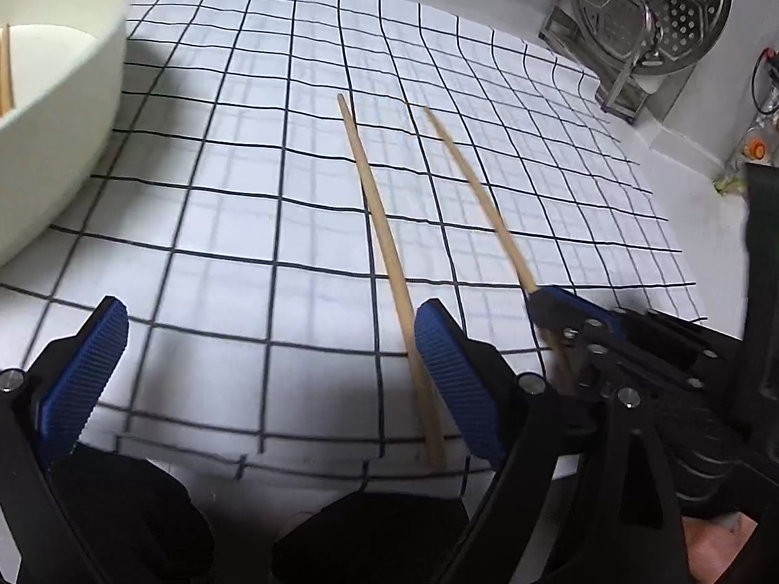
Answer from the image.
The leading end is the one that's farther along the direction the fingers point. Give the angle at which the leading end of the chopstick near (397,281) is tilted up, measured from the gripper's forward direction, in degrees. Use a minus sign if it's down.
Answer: 34
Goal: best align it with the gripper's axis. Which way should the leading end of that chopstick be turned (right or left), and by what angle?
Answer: turn it right by 5°
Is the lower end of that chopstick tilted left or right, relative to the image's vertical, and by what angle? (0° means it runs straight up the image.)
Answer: right by 15°
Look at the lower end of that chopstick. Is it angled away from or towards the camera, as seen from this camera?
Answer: towards
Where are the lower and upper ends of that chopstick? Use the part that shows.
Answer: (438,470) and (338,94)
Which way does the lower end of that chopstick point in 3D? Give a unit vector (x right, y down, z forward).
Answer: (0.23, 0.89, -0.40)
